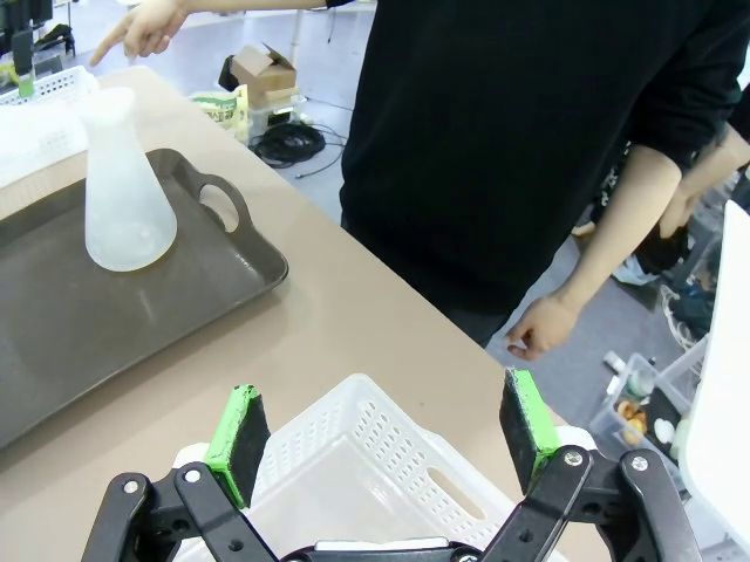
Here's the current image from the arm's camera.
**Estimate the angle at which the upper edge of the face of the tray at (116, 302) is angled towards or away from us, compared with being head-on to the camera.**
39 degrees away

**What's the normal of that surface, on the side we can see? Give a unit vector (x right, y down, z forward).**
(0.19, -0.65, -0.74)

